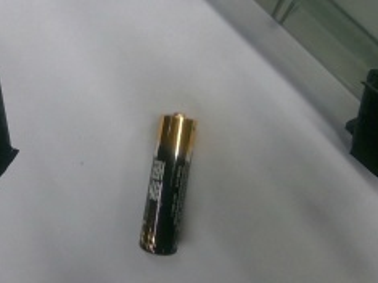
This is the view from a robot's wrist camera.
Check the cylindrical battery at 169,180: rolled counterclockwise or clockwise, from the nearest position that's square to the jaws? clockwise
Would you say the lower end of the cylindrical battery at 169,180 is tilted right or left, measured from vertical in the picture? left
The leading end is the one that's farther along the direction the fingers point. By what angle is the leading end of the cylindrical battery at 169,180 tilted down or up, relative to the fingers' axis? 66° up
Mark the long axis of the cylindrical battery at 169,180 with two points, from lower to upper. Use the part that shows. 155,253 and 181,113
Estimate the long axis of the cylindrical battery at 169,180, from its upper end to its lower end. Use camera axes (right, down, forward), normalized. x=-0.18, y=0.98, z=0.02
